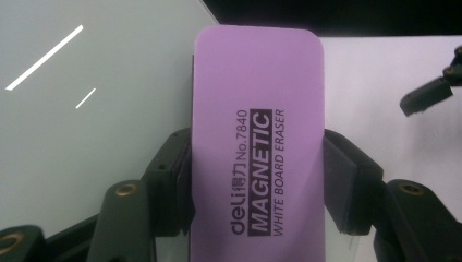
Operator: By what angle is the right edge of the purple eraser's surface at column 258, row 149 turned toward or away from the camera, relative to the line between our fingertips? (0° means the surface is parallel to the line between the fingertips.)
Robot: away by 5°
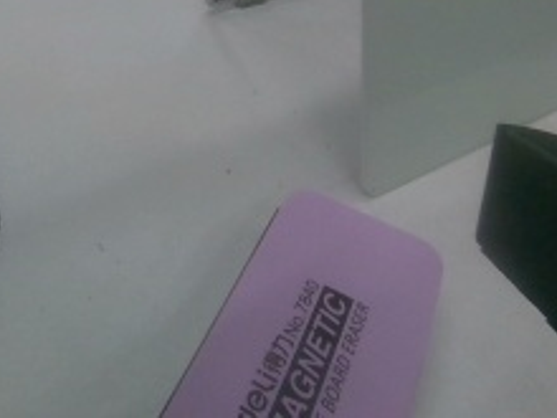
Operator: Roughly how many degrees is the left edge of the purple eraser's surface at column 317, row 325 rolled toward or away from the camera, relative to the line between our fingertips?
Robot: toward by 5°
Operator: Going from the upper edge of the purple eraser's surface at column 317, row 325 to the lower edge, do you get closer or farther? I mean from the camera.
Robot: closer
